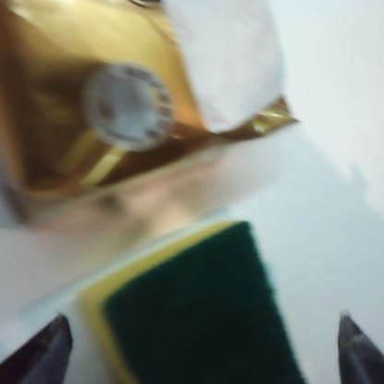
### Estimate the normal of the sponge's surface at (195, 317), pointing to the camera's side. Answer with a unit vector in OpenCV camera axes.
(0.51, -0.10, -0.86)

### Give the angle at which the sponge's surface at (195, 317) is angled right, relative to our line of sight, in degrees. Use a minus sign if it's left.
32

